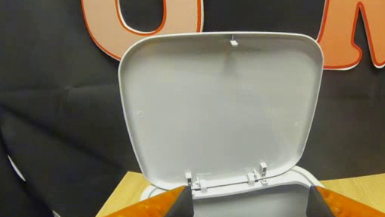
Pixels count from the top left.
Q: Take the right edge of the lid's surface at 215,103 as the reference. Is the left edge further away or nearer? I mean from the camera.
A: Nearer.
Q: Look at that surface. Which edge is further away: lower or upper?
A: Lower.
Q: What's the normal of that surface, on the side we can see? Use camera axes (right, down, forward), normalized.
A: [0.13, 0.47, -0.87]
